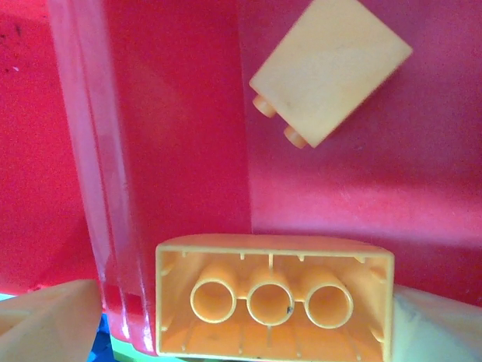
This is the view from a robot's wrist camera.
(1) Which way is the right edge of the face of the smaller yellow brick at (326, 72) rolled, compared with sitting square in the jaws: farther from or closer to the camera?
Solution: closer to the camera
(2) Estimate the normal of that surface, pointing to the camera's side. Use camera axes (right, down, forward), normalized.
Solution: [-0.35, 0.23, -0.91]
